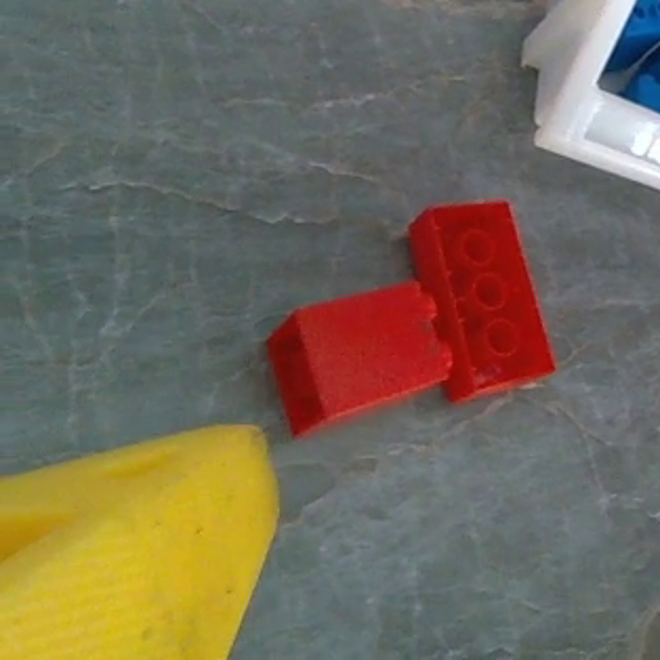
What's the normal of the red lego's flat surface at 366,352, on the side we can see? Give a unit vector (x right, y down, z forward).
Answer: x=0.28, y=-0.25, z=-0.92
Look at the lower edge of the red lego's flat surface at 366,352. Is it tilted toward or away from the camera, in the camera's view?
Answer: Toward the camera
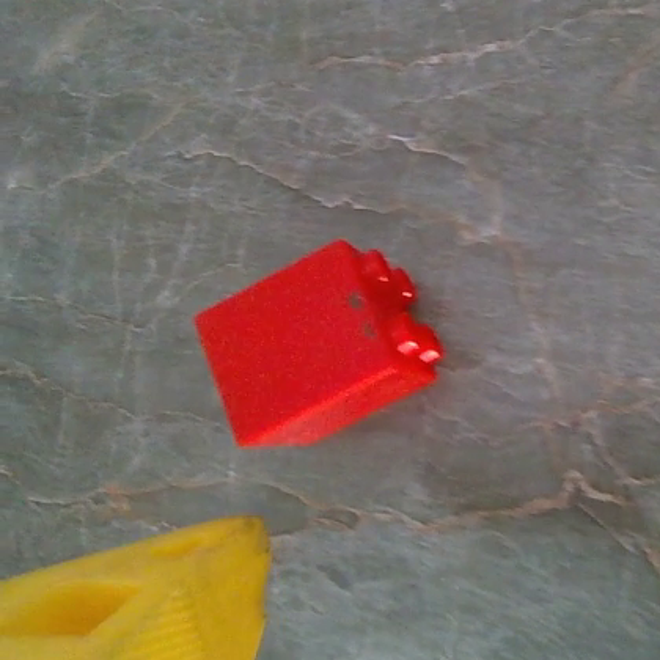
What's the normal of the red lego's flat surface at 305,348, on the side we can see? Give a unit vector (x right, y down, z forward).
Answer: x=-0.43, y=-0.15, z=-0.89
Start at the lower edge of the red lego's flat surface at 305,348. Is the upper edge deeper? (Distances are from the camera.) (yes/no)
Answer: Yes
